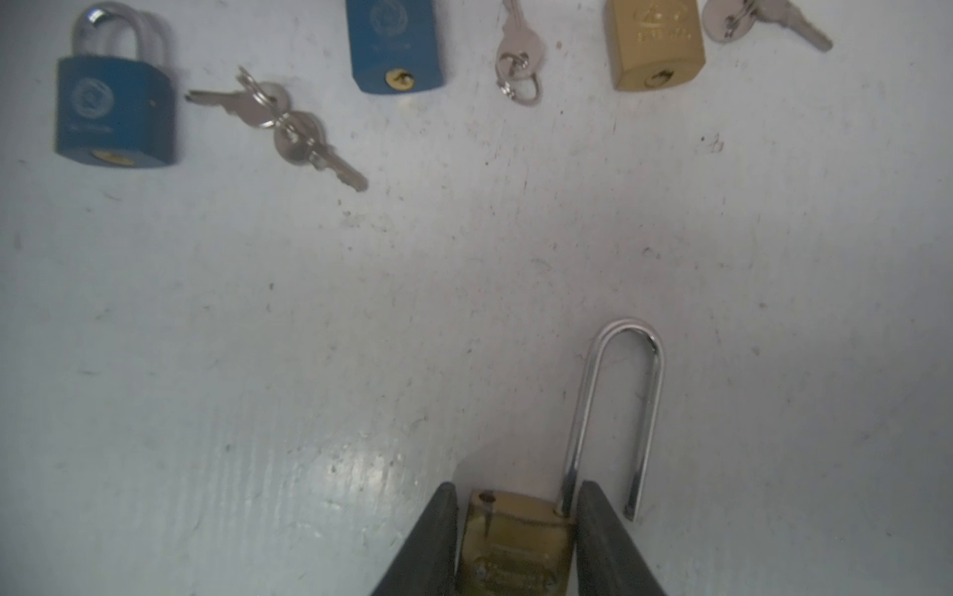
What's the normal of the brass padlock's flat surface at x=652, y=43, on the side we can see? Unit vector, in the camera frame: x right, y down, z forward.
[-0.08, -0.04, -1.00]

